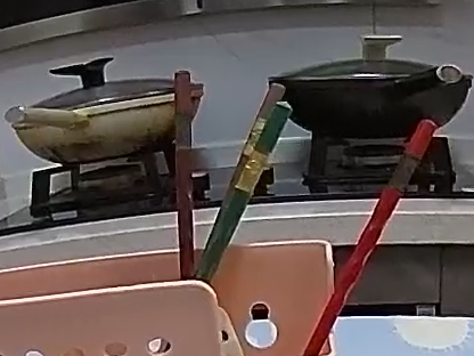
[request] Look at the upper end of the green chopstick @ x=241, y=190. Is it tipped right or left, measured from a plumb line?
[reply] Right
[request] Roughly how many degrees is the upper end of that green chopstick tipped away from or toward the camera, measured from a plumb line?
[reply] 2 degrees toward
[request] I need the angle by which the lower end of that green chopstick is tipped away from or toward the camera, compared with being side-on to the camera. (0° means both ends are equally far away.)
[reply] 9 degrees away
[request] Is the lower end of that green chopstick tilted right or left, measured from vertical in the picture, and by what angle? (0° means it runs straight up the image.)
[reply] 25 degrees left
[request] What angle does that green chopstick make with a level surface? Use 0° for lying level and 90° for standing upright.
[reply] 62 degrees
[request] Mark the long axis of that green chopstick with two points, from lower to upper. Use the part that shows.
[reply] x=201, y=279 and x=283, y=102
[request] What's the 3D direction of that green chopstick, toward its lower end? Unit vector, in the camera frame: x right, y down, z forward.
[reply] x=-0.40, y=0.91, z=0.14
